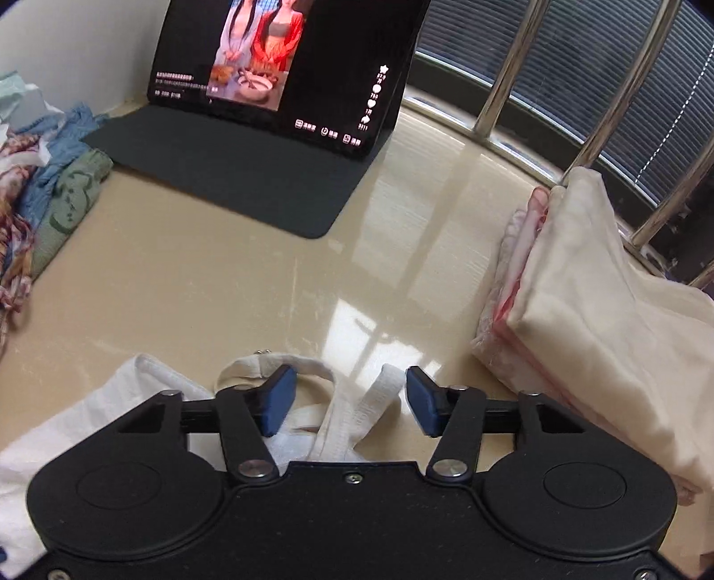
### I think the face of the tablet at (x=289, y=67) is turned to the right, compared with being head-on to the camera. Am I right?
No.

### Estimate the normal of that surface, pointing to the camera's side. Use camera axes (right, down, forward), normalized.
x=-0.23, y=0.47, z=-0.85

